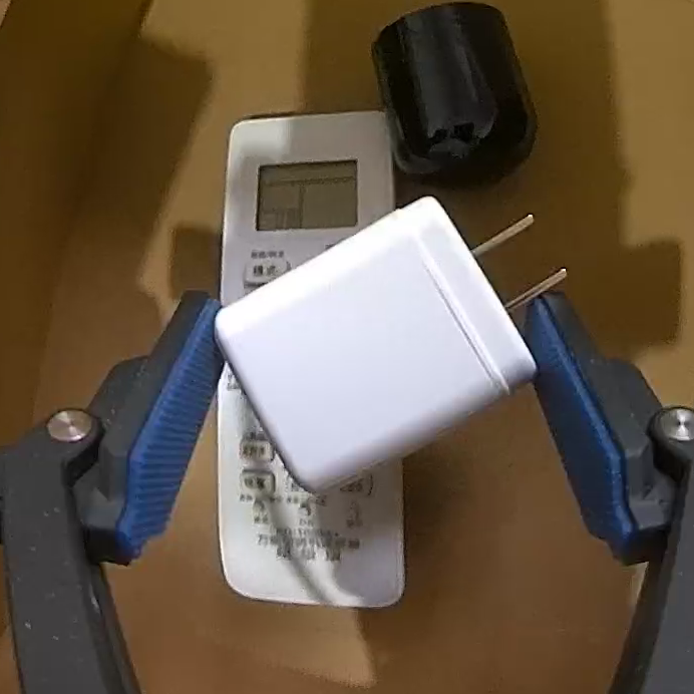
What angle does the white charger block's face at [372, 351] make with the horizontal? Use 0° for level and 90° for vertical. 1 deg
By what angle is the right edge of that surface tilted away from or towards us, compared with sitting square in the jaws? 6 deg towards
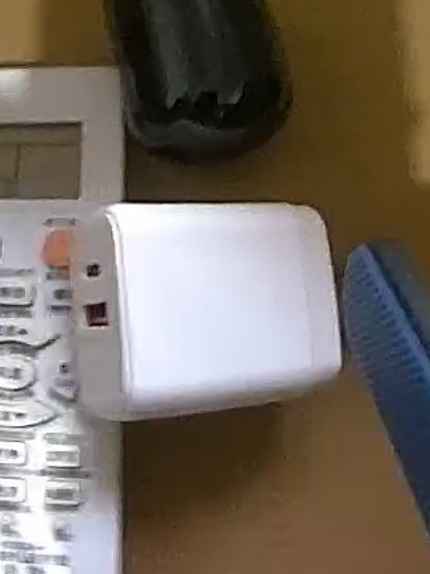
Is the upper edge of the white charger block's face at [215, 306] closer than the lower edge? no
